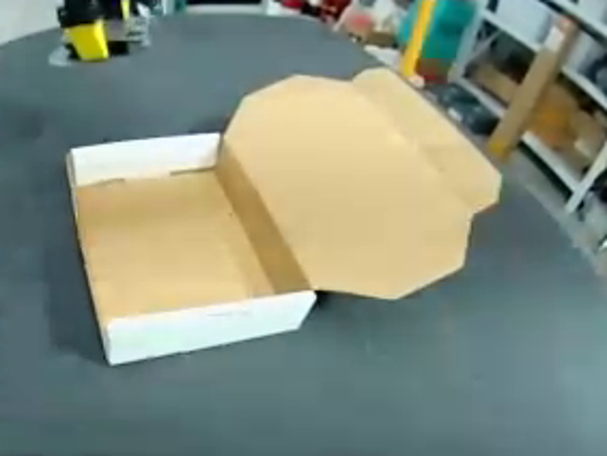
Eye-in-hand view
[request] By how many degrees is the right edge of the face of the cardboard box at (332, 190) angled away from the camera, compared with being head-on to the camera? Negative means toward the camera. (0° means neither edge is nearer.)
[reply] -6
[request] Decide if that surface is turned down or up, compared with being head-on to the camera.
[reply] up
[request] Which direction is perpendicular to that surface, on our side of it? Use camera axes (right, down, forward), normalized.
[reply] [-0.12, -0.59, -0.80]
